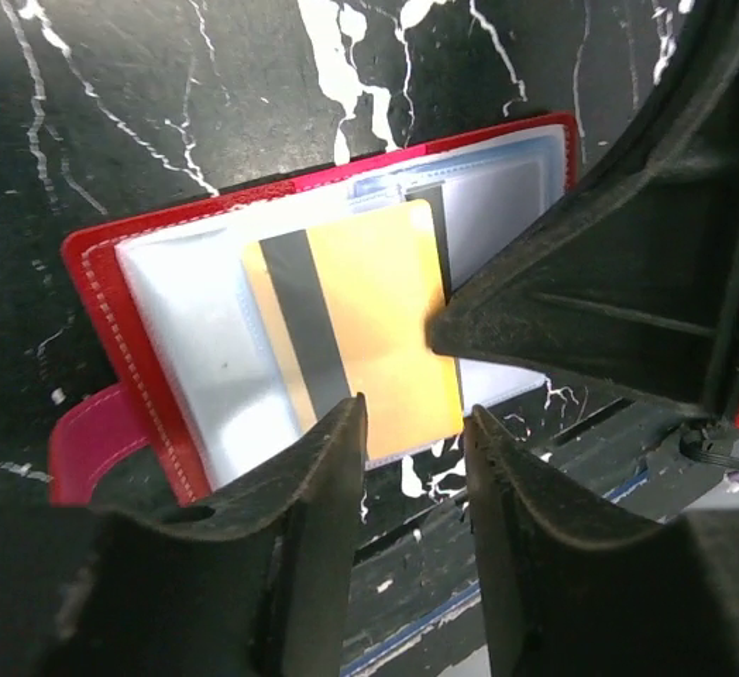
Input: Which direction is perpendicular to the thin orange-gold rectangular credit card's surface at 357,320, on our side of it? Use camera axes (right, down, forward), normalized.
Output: (0.27, 0.40, -0.87)
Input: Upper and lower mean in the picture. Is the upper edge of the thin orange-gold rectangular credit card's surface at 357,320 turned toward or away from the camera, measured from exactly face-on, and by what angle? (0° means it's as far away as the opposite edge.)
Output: Toward by 23°.
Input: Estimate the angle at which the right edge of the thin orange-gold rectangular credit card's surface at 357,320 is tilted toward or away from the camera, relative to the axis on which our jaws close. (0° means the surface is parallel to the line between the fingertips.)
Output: Away by 21°.
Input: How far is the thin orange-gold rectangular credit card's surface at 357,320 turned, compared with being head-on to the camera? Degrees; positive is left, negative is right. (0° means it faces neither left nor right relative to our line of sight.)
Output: -16
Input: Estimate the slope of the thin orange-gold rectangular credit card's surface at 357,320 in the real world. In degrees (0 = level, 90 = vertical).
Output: 11°.
